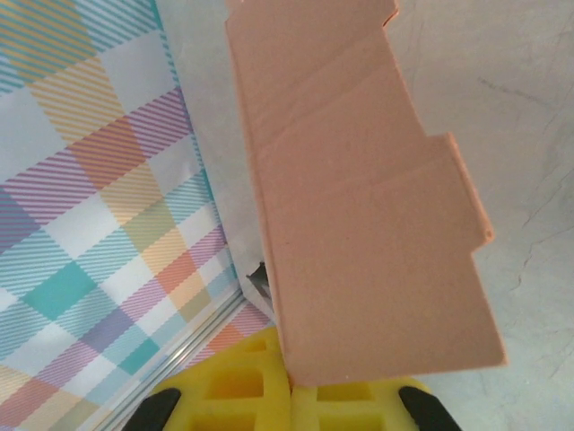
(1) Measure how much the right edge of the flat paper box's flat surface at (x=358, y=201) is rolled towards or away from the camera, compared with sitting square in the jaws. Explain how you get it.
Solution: Normal (right, down, forward): (-0.48, -0.16, -0.86)
Line between the fingertips: (1.00, -0.01, 0.00)
Result: 29° towards the camera
